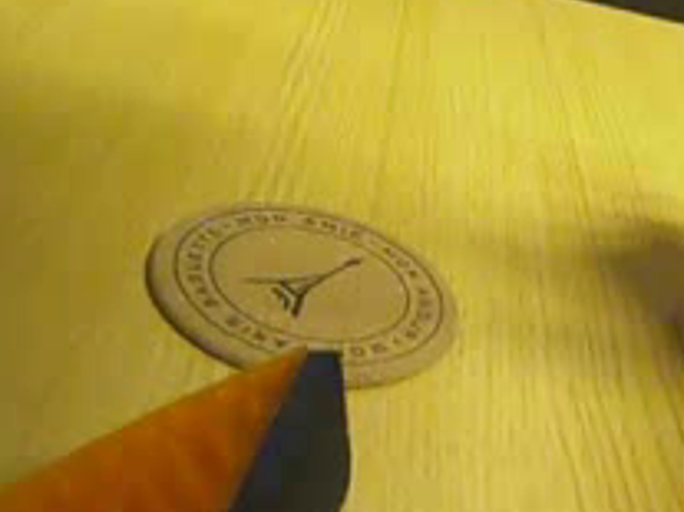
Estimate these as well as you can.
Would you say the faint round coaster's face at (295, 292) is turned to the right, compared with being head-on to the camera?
Yes
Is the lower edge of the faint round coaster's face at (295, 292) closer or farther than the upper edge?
Closer
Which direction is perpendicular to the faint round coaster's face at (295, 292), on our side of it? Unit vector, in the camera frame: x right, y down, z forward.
[0.22, -0.78, -0.58]
